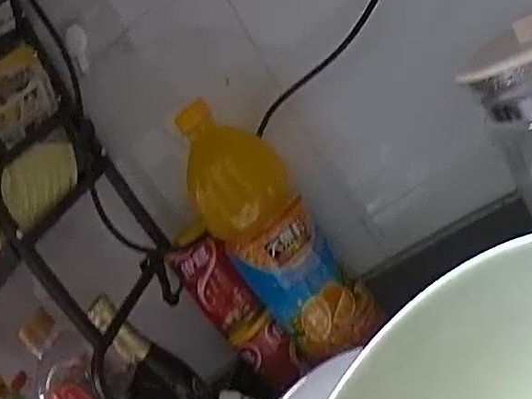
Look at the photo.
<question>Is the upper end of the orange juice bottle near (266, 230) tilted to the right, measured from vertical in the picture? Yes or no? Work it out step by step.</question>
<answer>Ends: upper (188, 104); lower (353, 352)
Result: No.</answer>
